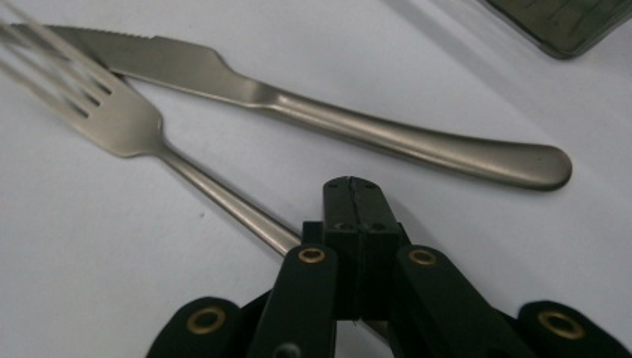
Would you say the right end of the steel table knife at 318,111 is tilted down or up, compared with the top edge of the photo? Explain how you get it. Ends: right 563,190; left 51,26
Result: Down
